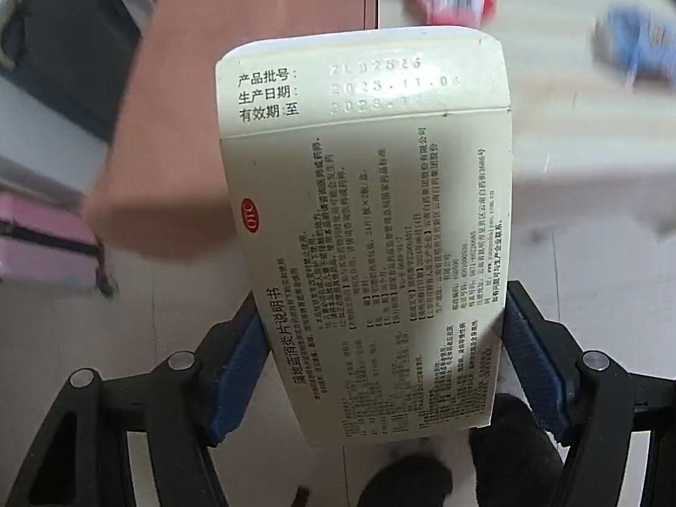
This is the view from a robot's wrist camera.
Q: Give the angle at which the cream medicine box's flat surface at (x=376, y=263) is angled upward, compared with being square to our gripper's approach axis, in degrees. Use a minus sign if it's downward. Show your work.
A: Normal (right, down, forward): x=0.00, y=0.46, z=-0.89
Fingers: x=0.12, y=-0.43, z=0.90
Result: -2
